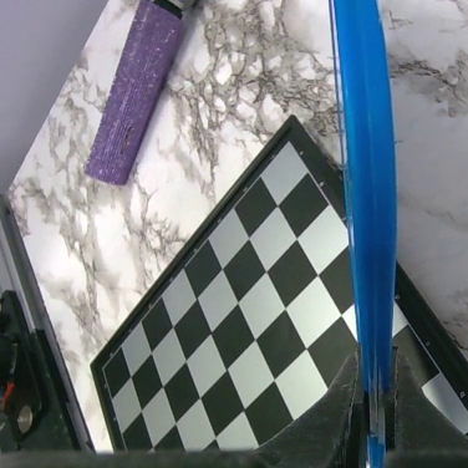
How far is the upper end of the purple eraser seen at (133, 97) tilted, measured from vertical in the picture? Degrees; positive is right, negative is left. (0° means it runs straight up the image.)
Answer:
18
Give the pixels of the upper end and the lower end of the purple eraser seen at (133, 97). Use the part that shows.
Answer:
(163, 7) and (105, 182)
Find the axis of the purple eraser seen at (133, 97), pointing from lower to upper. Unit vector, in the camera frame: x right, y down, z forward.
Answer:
(0.35, -0.92, -0.18)
